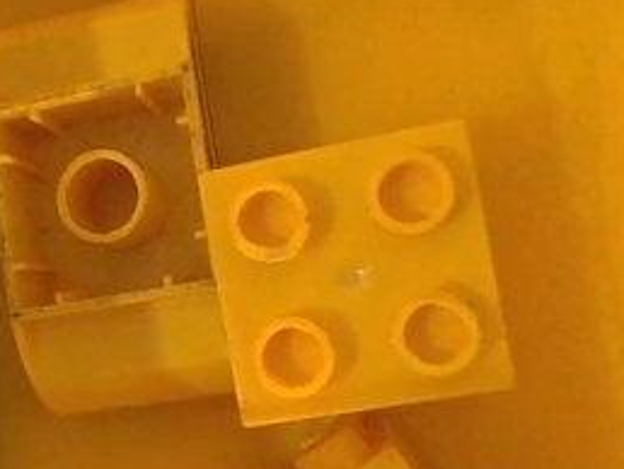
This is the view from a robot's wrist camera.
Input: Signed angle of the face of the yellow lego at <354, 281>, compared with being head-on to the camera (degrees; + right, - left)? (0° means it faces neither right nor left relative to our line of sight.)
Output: 0
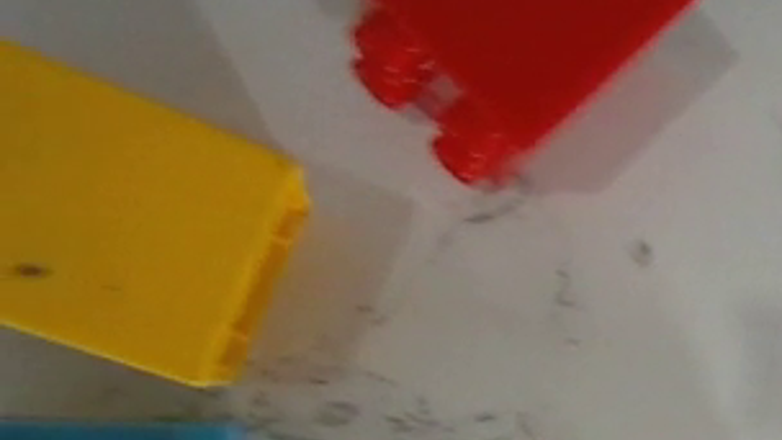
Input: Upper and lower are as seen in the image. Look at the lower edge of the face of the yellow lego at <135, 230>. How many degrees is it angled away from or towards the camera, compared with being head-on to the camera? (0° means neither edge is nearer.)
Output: 7 degrees towards
